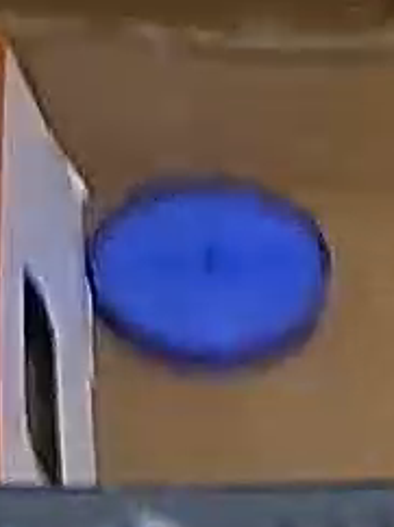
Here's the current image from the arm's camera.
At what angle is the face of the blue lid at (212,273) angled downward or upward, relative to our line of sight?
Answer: 43° upward.
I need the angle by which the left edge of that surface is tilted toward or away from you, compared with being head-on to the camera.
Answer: 4° toward me.
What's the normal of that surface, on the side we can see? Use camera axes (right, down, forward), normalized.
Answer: x=0.05, y=-0.68, z=-0.73
